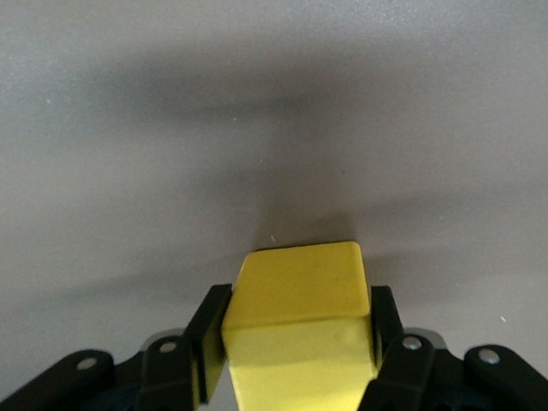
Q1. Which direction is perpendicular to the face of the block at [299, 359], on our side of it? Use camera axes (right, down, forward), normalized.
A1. x=-0.14, y=0.38, z=-0.92

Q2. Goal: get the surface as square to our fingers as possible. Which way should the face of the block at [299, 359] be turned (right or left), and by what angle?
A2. turn it 2 degrees right

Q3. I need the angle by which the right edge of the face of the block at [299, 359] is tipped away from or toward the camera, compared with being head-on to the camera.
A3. 6 degrees toward

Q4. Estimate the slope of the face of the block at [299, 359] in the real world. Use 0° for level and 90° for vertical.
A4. 1 degree

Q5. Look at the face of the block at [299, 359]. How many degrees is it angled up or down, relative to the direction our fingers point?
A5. 9 degrees down

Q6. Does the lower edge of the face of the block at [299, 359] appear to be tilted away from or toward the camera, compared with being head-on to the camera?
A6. away

